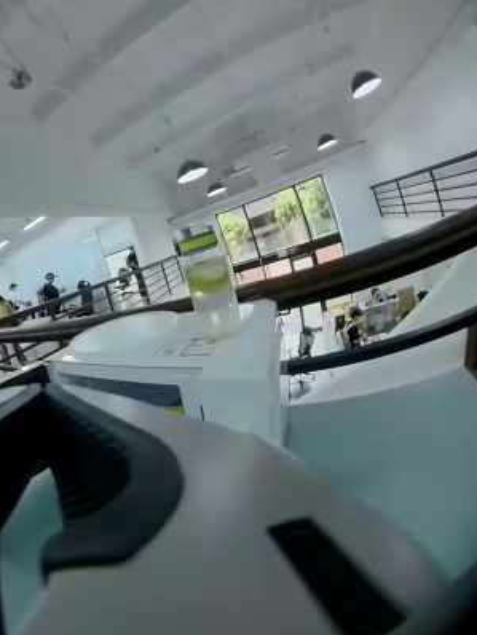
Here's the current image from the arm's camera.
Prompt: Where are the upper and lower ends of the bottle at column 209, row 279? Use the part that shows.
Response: column 189, row 226 and column 225, row 335

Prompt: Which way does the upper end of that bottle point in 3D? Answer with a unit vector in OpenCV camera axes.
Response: (-0.24, -0.90, -0.36)

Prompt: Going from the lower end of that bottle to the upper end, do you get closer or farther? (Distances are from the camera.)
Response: closer

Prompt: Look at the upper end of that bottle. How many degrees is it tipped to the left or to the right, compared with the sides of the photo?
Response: 19° left

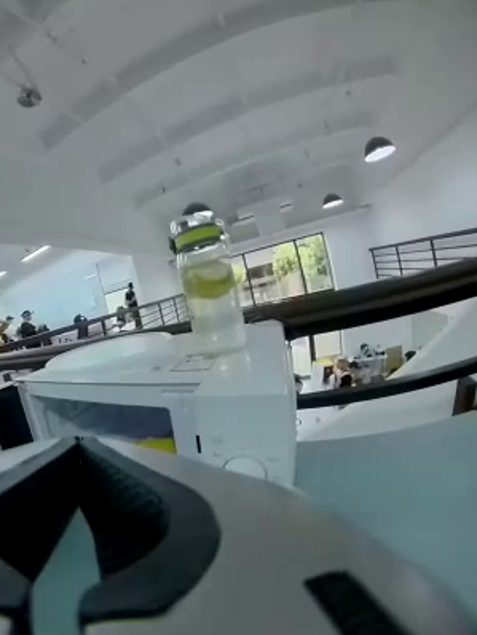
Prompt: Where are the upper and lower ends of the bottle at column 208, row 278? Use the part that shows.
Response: column 190, row 205 and column 220, row 352

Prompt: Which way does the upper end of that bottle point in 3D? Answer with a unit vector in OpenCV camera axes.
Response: (-0.14, -0.97, -0.19)

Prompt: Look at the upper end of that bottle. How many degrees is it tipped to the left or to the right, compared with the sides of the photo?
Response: 12° left

